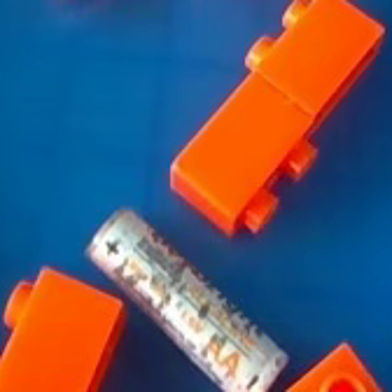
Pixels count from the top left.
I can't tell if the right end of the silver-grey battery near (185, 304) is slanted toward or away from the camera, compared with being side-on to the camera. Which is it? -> Toward.
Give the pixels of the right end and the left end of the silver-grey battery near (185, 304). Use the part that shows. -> (274, 382) and (101, 231)
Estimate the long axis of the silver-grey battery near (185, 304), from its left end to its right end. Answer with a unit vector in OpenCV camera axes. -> x=0.78, y=0.59, z=-0.20
